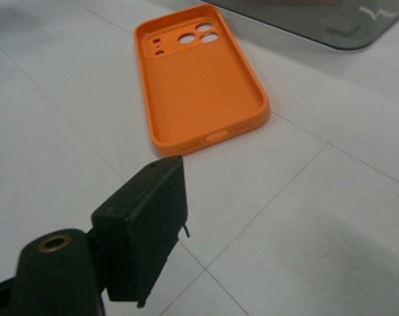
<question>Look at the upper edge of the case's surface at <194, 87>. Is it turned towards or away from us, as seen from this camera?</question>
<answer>away</answer>
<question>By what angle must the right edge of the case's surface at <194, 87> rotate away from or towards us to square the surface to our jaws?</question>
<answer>turn it away from us by 7°</answer>
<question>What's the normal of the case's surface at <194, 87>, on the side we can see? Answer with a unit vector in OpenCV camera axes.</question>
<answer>x=-0.31, y=-0.58, z=-0.76</answer>
